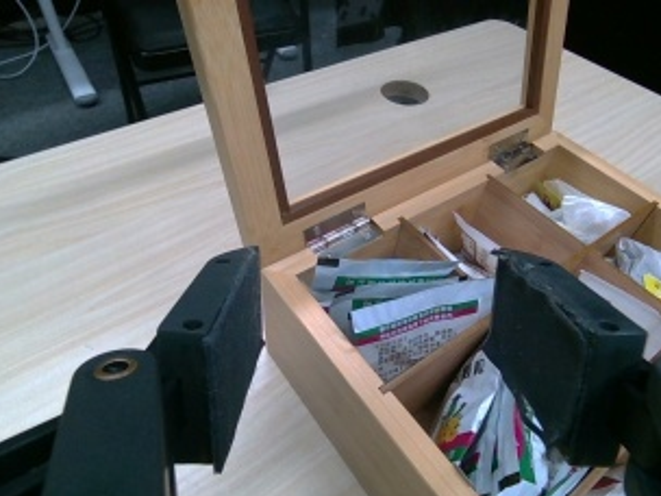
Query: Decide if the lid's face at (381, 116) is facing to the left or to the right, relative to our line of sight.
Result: Right
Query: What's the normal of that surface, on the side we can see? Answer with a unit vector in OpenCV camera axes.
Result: [0.56, 0.28, -0.78]
